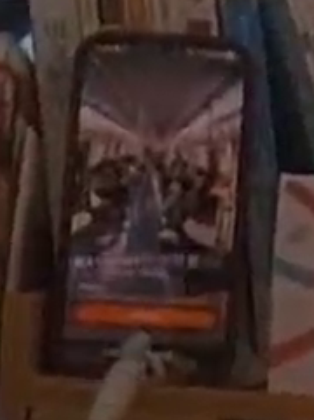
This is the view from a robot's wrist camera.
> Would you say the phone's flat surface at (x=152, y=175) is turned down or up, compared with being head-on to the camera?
up
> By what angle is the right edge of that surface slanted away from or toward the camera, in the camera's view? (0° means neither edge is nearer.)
1 degree toward the camera
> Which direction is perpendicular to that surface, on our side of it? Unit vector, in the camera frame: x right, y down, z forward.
[-0.01, -0.30, -0.96]
